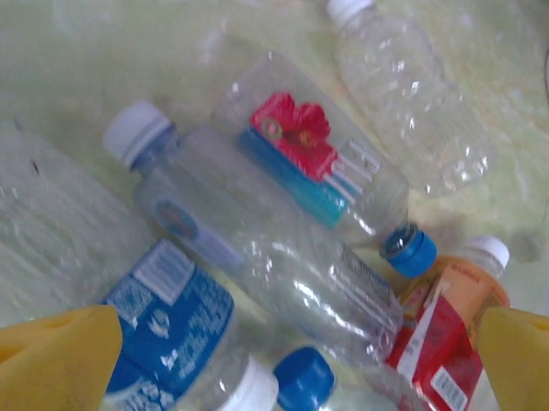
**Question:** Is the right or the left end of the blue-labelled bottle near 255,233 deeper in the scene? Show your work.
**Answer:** Ends: right 394,345; left 115,118
Axis, left to right (right, down, forward): x=0.76, y=0.64, z=0.13
Result: right

